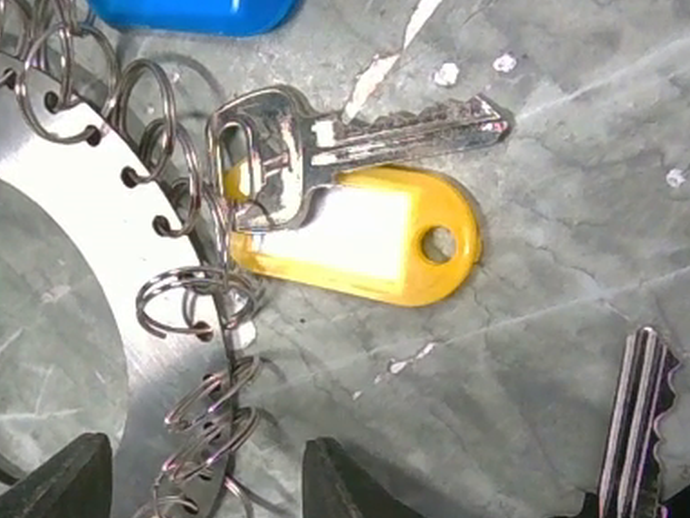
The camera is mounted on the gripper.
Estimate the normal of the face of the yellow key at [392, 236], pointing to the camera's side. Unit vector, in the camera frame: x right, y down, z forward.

(-0.43, 0.12, -0.89)

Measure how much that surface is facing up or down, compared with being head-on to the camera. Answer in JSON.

{"direction": "down", "degrees": 6}

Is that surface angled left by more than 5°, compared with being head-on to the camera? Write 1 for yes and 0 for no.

1

